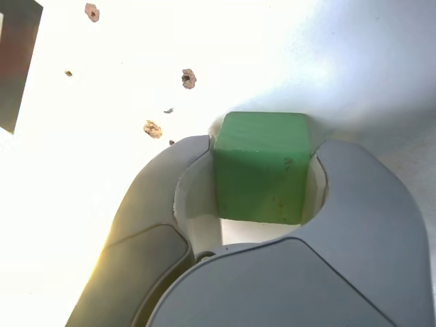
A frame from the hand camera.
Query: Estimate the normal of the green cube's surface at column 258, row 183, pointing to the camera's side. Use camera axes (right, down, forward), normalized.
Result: [-0.19, 0.49, -0.85]
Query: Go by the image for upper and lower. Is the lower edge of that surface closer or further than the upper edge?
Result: further
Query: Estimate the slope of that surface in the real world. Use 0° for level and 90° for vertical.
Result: 4°
